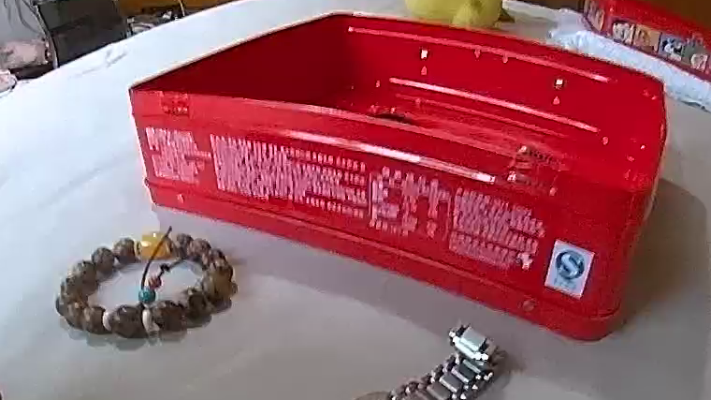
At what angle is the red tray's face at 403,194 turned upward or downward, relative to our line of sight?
Down by 24 degrees
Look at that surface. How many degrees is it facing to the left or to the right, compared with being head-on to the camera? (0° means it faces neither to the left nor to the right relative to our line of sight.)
Left by 26 degrees
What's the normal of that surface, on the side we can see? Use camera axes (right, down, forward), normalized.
(-0.47, 0.39, -0.79)
